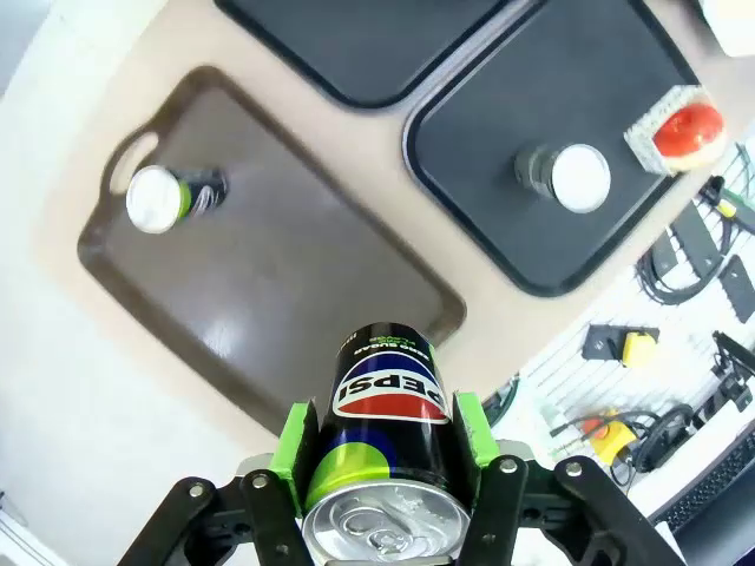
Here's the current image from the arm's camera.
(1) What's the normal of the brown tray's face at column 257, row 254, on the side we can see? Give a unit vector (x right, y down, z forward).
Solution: [-0.01, 0.35, -0.94]
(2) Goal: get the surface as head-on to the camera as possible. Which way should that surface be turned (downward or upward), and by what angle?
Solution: turn it up by 17 deg
